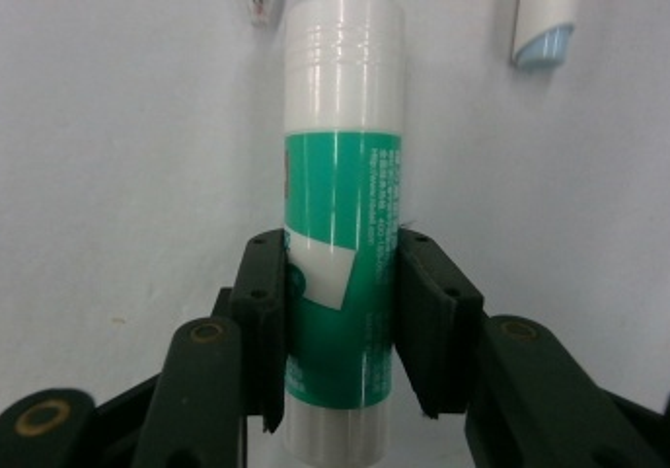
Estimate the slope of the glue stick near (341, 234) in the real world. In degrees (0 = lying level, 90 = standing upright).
2 degrees
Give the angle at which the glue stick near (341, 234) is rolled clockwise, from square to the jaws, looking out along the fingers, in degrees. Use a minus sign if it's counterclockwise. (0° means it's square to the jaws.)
1
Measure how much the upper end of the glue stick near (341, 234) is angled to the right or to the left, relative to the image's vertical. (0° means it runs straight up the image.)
2 degrees right
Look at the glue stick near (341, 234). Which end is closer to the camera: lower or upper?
Upper
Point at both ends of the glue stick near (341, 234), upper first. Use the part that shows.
(348, 0) and (333, 466)
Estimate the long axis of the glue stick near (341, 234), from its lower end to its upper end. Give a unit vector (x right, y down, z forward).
[0.03, -0.99, -0.13]
